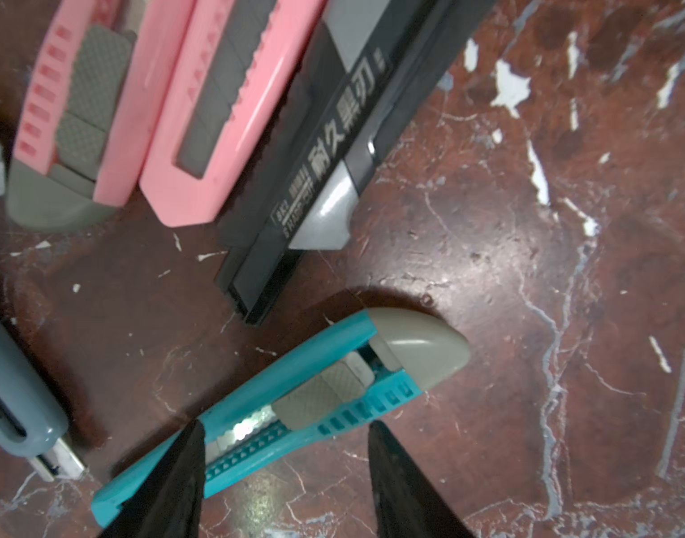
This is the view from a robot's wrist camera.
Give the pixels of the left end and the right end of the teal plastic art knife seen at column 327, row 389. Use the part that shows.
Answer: column 195, row 460 and column 453, row 321
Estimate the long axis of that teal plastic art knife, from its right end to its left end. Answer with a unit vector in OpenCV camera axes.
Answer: (-0.84, 0.52, 0.13)
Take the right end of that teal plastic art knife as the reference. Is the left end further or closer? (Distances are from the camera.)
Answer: Further
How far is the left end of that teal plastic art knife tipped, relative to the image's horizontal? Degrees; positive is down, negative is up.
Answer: 28
